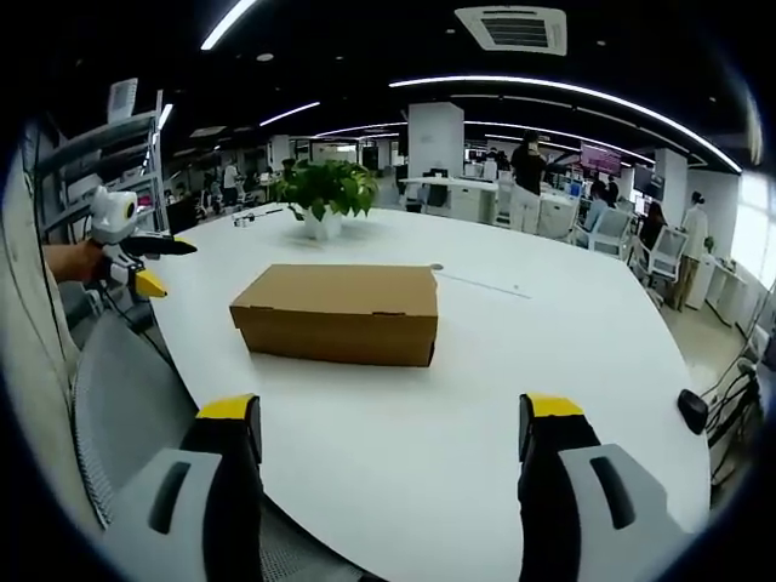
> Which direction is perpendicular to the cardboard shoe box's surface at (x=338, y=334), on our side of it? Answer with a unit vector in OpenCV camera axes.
[-0.08, 0.50, -0.86]
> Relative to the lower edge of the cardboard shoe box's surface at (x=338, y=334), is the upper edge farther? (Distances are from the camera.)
no
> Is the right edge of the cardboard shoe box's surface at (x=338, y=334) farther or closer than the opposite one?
closer
